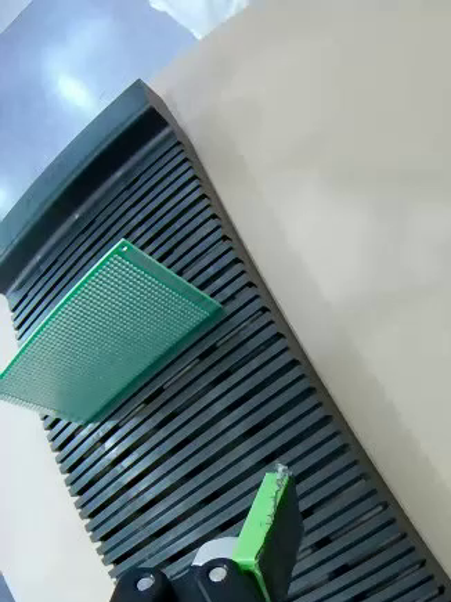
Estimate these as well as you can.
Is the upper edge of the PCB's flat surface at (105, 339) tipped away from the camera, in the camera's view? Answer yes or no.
No.
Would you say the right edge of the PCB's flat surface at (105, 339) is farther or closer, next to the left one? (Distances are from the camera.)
Farther.
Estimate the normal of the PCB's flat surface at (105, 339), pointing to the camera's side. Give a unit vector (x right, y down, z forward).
x=0.31, y=0.73, z=-0.61
